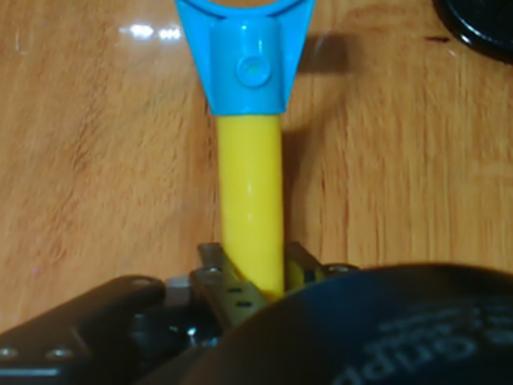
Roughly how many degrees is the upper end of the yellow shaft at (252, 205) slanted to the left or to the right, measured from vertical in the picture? Left by 4 deg.
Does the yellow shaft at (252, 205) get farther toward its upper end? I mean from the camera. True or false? False.
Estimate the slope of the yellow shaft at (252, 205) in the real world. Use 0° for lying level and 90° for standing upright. 26 deg.
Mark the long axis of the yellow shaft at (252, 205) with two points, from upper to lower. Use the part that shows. (247, 115) and (258, 299)
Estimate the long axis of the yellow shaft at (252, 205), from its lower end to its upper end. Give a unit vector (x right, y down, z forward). x=-0.05, y=-0.98, z=-0.17
